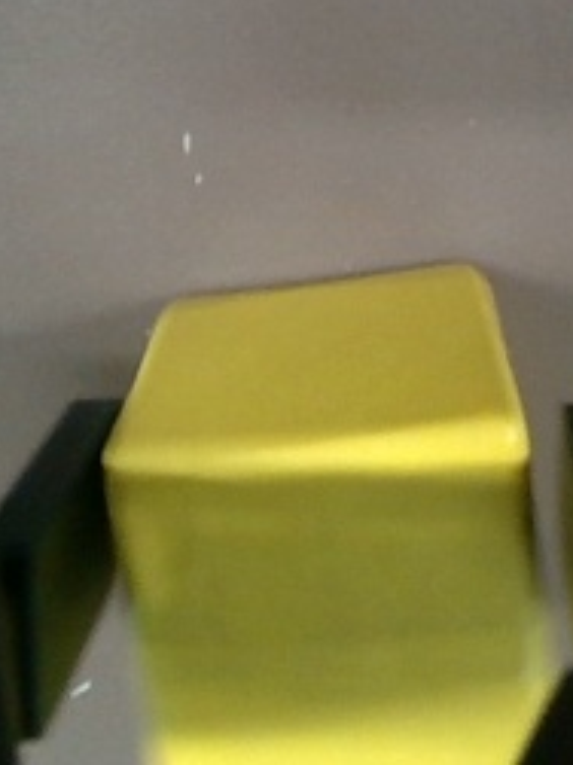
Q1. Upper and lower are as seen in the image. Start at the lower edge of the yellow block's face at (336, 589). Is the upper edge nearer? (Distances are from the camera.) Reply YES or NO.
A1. YES

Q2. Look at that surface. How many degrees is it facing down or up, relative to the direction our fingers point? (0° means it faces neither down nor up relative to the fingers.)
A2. 0 degrees

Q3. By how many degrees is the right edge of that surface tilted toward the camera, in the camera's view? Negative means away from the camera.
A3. 3

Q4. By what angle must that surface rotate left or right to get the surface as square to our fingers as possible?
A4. turn it 1 degree left

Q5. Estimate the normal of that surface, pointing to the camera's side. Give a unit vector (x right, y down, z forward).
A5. x=-0.09, y=0.39, z=-0.92

